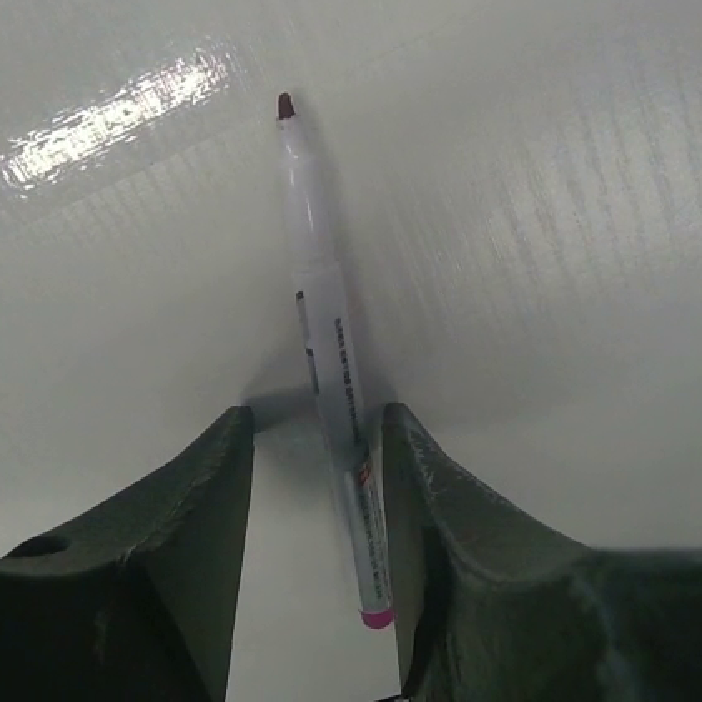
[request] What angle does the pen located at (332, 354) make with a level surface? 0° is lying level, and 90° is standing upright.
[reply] 3 degrees.
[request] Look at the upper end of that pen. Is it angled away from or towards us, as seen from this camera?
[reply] Towards.
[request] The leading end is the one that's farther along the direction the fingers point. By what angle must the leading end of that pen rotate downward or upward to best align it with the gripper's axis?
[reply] Turn it 64 degrees down.
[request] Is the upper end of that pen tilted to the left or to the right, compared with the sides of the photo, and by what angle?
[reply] 10 degrees left.
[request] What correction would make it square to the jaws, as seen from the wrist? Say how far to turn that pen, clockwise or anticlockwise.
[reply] Turn it 10 degrees clockwise.
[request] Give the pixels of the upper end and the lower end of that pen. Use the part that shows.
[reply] (285, 93) and (381, 628)
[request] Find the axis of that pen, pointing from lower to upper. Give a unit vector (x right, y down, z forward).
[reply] x=-0.15, y=-0.89, z=-0.43
